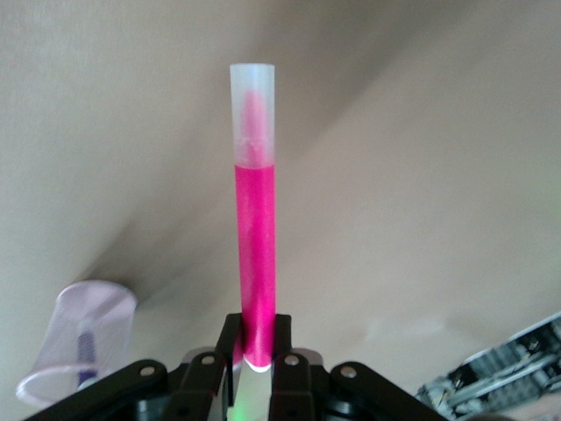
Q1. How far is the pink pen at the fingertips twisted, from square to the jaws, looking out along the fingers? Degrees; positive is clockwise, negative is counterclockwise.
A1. 0

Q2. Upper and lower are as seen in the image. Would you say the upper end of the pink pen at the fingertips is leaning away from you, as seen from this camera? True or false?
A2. False.

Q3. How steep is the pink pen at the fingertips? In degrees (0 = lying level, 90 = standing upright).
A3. 23°.

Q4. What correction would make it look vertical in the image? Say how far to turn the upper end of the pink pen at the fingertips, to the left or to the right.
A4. Turn it 2° to the right.

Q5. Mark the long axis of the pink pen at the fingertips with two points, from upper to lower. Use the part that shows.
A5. (x=250, y=64) and (x=260, y=371)

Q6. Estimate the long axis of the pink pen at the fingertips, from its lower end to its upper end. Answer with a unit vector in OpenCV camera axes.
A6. [-0.01, -0.95, -0.32]

